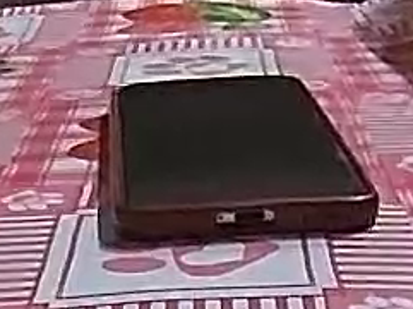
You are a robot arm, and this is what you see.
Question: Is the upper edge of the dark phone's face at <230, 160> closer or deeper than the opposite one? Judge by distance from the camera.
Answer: deeper

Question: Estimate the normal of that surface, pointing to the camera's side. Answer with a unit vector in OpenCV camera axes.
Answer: (-0.03, -0.95, -0.31)

